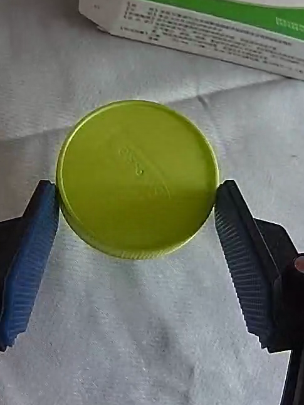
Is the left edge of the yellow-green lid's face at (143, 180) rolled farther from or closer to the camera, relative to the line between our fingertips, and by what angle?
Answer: 6 deg closer to the camera
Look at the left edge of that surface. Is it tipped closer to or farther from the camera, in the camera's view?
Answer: closer to the camera
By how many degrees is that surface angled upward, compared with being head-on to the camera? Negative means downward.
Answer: 18
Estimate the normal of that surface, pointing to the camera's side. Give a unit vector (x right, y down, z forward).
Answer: [0.16, -0.25, -0.96]
